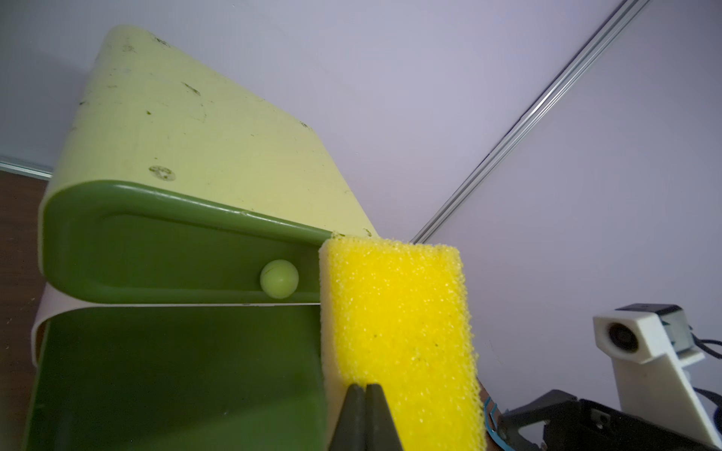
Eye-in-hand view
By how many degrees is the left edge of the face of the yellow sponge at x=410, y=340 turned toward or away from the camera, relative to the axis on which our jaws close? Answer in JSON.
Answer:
{"direction": "toward", "degrees": 25}
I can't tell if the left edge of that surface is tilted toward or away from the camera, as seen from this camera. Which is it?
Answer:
Toward
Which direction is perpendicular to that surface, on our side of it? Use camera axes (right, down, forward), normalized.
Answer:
x=0.42, y=-0.33, z=-0.84
